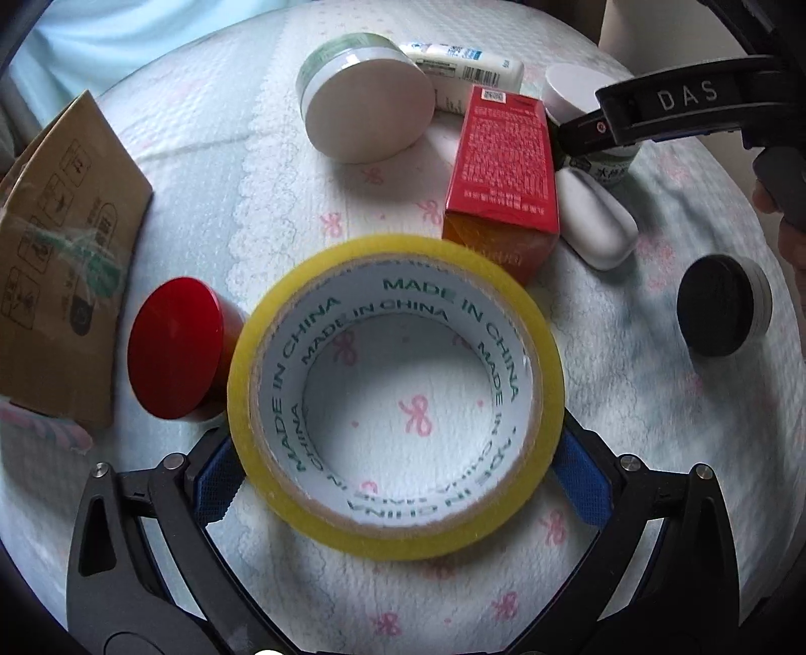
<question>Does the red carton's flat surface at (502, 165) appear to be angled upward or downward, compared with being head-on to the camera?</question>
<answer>Upward.</answer>
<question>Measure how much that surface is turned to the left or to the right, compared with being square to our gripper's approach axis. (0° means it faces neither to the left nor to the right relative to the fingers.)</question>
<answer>2 deg to the left.</answer>
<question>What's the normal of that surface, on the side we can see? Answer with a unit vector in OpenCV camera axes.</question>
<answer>[-0.01, -0.33, -0.94]</answer>
